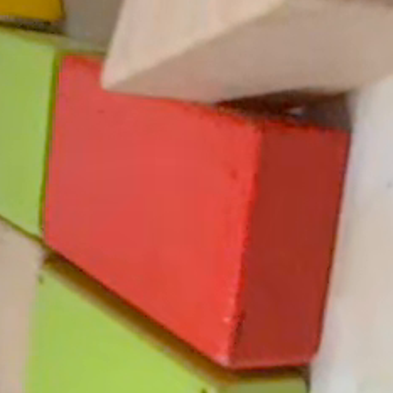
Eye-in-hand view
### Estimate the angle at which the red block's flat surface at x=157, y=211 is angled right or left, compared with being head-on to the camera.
61° left.

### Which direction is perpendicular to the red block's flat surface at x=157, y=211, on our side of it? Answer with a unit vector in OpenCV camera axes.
x=-0.86, y=-0.03, z=-0.51

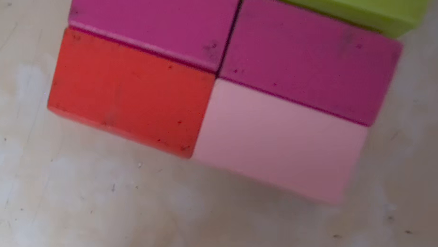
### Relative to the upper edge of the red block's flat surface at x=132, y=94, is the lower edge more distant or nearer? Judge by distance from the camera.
Nearer.

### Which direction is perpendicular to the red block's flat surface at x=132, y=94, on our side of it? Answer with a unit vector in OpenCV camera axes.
x=0.21, y=-0.17, z=-0.96

